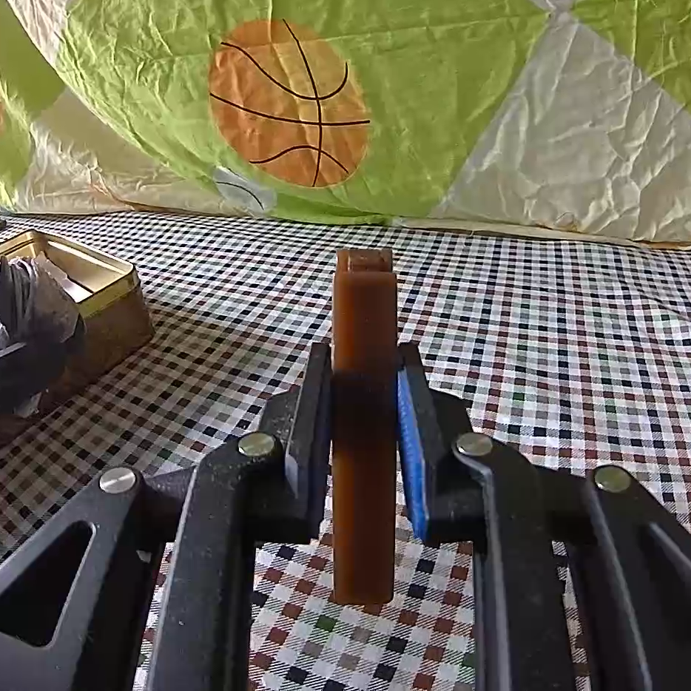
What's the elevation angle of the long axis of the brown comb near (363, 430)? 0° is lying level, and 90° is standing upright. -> 49 deg
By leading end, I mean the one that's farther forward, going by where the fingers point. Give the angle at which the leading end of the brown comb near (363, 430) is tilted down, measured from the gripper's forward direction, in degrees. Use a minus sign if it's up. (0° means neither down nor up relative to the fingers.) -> -59
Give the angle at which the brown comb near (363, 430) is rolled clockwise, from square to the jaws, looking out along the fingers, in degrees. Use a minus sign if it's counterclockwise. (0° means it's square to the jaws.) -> 0
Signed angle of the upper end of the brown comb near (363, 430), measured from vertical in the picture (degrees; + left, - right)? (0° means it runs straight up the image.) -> -1
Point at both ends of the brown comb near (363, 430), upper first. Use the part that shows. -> (365, 248) and (361, 608)
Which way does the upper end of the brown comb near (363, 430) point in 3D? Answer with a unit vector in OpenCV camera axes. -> x=0.01, y=-1.00, z=0.05
